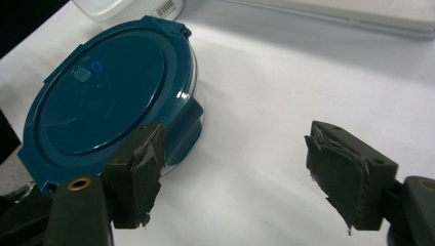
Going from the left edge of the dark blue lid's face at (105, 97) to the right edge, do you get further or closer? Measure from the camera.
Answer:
Closer.
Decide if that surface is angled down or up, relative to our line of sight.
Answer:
Up.
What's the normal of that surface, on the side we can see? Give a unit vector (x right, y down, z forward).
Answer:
x=-0.29, y=-0.44, z=-0.85
